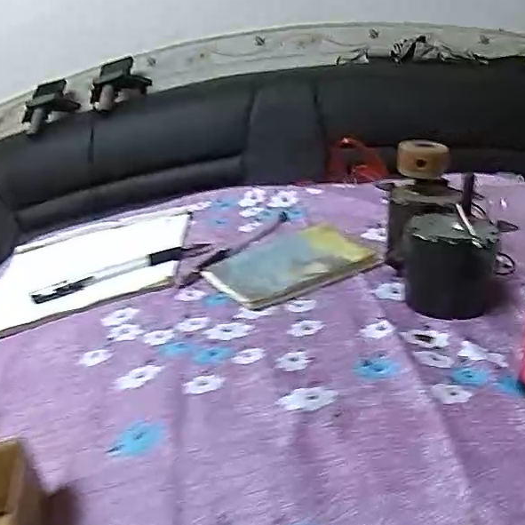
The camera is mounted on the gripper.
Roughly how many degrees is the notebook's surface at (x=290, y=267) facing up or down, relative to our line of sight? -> up by 62 deg
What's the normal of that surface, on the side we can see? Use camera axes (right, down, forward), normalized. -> x=-0.14, y=-0.88, z=-0.45
